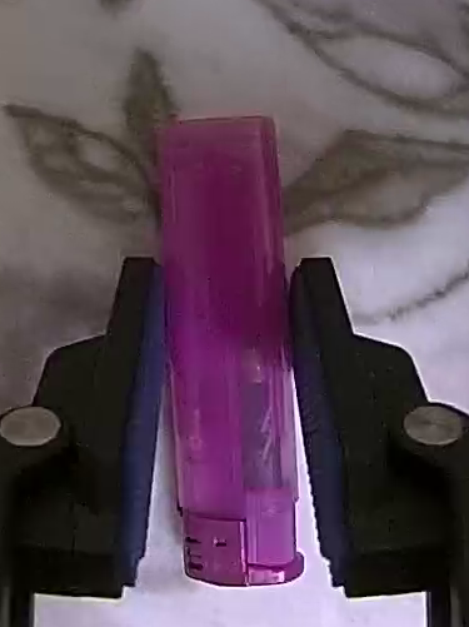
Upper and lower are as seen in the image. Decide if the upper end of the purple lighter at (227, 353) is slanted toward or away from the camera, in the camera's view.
Toward.
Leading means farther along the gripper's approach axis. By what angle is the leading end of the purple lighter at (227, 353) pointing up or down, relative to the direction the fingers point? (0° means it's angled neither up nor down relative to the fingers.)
67 degrees up.
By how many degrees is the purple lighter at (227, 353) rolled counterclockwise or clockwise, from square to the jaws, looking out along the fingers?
4 degrees counterclockwise.
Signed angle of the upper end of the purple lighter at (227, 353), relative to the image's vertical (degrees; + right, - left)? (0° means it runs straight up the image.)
-4
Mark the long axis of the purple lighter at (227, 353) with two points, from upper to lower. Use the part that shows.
(211, 117) and (243, 587)
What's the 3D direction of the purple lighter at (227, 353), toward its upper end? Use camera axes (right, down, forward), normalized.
[-0.07, -0.98, -0.16]
